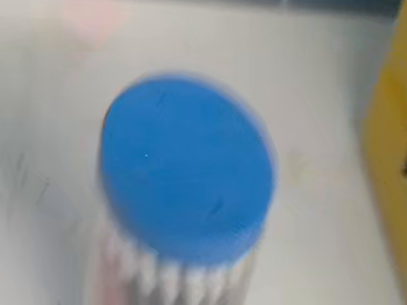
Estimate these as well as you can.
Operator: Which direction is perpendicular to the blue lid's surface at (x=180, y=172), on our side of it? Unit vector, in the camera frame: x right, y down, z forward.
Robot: x=0.18, y=-0.69, z=-0.70
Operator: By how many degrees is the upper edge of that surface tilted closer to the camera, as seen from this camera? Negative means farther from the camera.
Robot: -43
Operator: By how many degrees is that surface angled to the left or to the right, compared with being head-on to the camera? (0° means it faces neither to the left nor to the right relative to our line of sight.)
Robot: 13 degrees to the right
